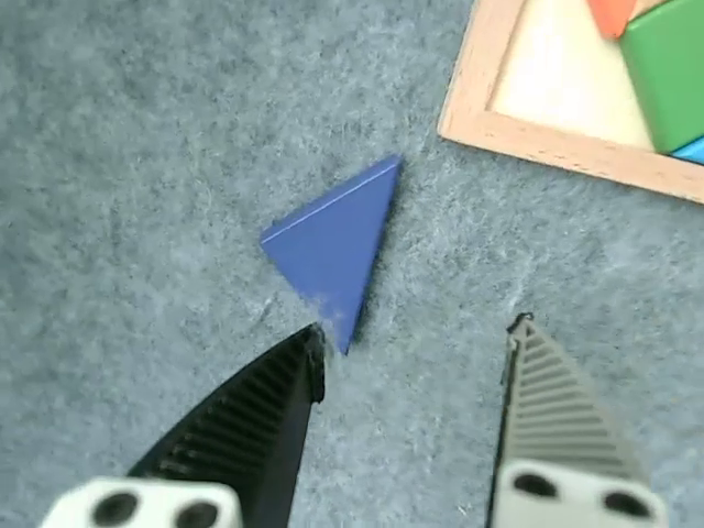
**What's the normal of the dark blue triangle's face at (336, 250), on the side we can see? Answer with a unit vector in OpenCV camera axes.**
[-0.03, 0.41, -0.91]

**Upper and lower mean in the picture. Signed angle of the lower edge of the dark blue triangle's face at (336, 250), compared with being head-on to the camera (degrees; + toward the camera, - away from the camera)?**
-23

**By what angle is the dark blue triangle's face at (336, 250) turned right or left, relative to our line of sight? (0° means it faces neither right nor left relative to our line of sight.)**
left by 3 degrees

